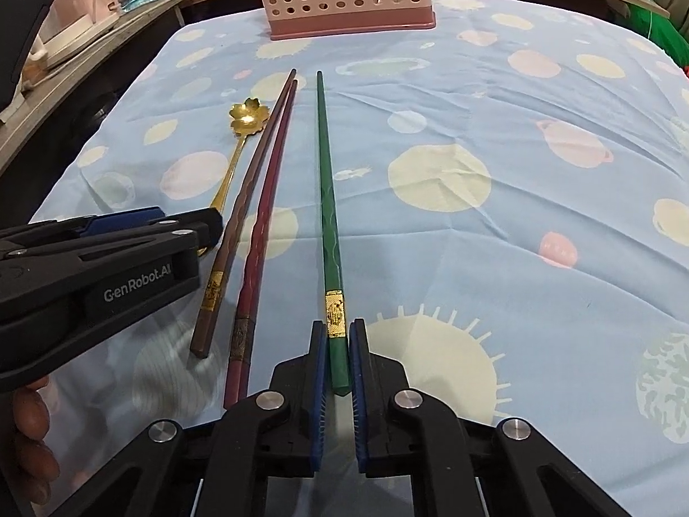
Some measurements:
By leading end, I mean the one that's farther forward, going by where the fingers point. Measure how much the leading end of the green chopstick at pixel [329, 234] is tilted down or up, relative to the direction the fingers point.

37 degrees up

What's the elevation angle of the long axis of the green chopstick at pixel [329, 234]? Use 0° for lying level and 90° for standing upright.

2 degrees

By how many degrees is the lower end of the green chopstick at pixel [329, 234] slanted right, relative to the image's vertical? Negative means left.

4

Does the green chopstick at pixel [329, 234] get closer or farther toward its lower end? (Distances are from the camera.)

closer

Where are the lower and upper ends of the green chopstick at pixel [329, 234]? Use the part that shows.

[341, 396] and [319, 72]

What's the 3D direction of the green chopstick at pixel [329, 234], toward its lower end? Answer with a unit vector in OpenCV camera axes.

x=0.08, y=0.81, z=-0.59

